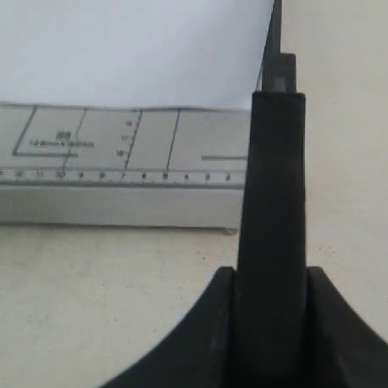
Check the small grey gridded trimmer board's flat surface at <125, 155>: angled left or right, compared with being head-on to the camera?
left
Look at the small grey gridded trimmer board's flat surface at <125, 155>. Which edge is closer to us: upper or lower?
lower
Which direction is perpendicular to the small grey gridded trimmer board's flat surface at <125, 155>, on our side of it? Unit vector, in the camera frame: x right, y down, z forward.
(-0.16, -0.54, -0.83)
